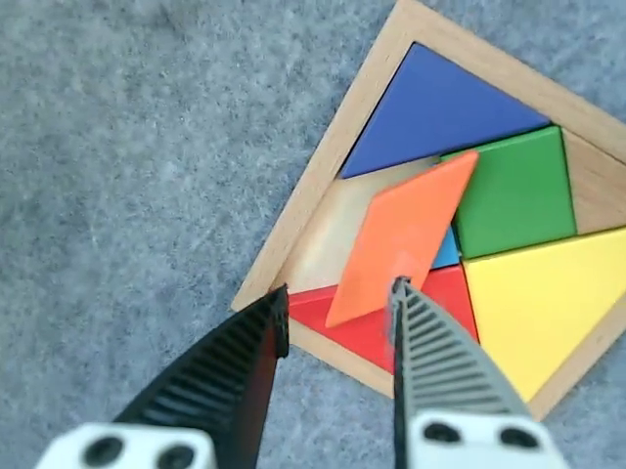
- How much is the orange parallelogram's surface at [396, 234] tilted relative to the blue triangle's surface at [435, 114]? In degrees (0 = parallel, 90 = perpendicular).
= 4°
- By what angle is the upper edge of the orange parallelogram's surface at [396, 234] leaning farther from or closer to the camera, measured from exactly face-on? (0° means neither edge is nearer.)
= 18° closer to the camera
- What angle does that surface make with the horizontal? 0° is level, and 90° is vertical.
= 3°
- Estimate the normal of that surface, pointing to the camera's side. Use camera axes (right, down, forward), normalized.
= (-0.13, 0.31, -0.94)
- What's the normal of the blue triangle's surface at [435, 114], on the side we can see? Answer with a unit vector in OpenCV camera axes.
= (-0.15, 0.25, -0.96)
